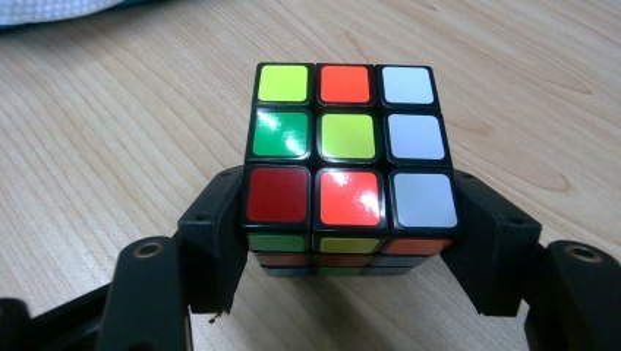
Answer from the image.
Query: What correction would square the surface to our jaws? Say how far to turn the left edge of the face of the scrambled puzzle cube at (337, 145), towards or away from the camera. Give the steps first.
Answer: Normal (right, down, forward): (0.00, -0.43, -0.90)
Line between the fingertips: (1.00, 0.01, 0.01)
Result: 0 degrees
